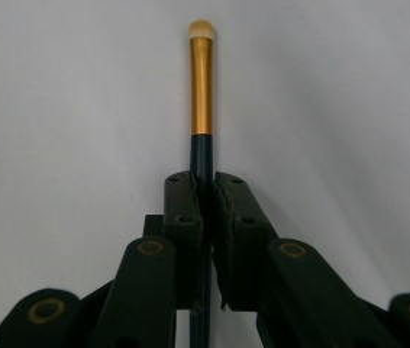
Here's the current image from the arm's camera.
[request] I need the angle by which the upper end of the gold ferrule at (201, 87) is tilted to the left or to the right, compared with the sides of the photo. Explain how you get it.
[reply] Ends: upper (200, 38); lower (201, 134)
Result: 0 deg
